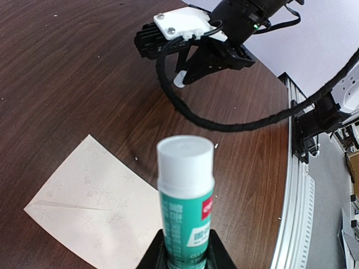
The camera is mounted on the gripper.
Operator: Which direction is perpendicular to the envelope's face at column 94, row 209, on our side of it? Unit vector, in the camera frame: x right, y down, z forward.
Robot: (0.44, -0.40, -0.80)
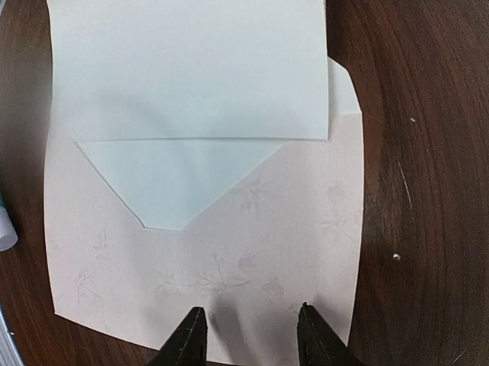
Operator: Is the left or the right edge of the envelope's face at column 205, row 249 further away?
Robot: Left
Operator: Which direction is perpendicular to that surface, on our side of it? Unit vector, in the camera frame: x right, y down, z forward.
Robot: (-0.17, -0.03, -0.99)
